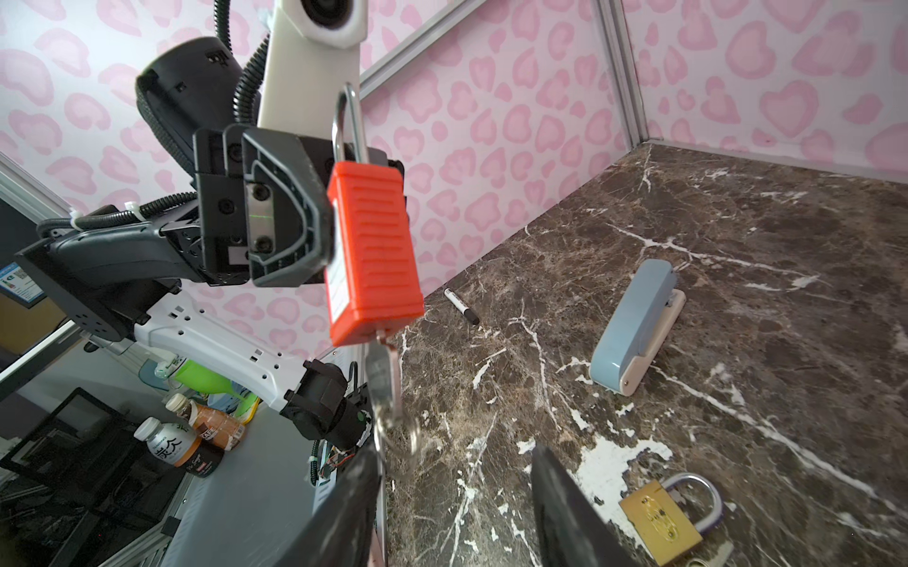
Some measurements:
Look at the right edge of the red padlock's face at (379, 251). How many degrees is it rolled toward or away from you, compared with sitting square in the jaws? 24° away from me.
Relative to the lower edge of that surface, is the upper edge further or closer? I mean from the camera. Further.
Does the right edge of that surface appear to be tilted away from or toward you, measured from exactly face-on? Away from me.
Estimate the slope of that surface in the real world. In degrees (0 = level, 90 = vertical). 64°.
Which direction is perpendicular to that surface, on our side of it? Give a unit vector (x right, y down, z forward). [0.41, -0.31, -0.86]
